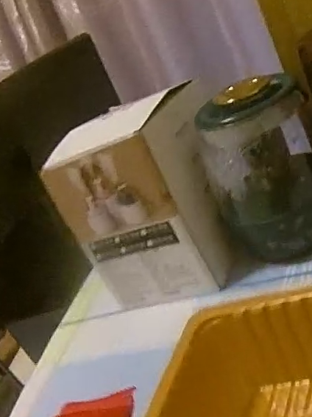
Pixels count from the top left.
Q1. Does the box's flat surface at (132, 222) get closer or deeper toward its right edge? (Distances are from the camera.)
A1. closer

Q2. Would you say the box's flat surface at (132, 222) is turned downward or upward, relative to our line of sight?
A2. downward

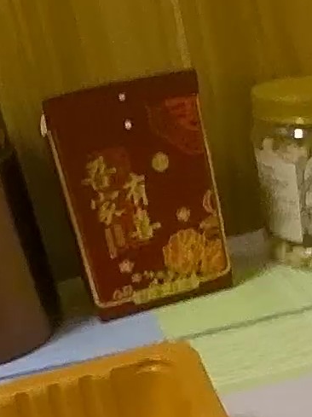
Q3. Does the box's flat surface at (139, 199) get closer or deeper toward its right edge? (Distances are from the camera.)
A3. deeper

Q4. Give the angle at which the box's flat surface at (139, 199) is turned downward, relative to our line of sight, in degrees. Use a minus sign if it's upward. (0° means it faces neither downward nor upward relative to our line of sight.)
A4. 15

